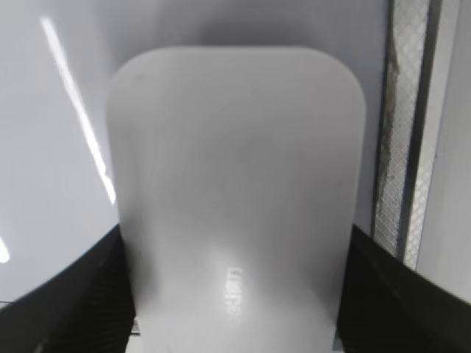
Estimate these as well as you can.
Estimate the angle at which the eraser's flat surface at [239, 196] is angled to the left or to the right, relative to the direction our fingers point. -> 3° left.
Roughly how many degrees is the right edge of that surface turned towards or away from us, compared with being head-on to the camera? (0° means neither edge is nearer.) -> 1° towards.
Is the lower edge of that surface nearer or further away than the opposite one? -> Further away.
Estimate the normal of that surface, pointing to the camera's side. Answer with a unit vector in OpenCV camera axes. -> [-0.02, 0.41, -0.91]
